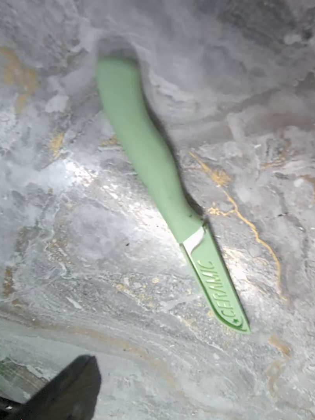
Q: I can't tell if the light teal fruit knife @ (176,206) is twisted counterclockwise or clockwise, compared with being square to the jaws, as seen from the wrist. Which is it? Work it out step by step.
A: Ends: lower (244,335); upper (97,58)
Axis, upper to lower (right, down, forward): [0.48, 0.81, 0.34]
Fingers: [0.20, -0.41, 0.89]
Result: counterclockwise
